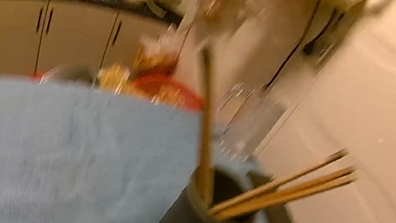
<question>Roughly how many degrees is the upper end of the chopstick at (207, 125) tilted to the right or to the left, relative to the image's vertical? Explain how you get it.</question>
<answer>Ends: upper (206, 45); lower (202, 206)
Result: 2 degrees to the right</answer>
